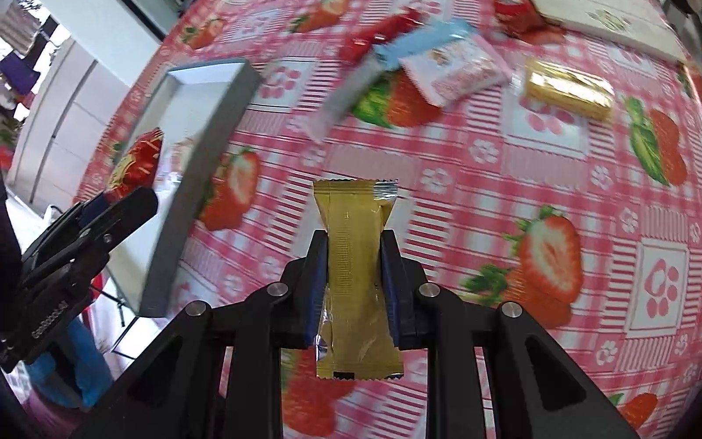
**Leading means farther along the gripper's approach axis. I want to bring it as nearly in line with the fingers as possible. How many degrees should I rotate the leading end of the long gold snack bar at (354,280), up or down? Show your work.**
Ends: upper (352,179); lower (356,379)
Axis, lower to upper (right, down, forward): [-0.02, -0.92, 0.40]
Fingers: [0.01, -0.43, 0.90]
Result: turn it down by 41°

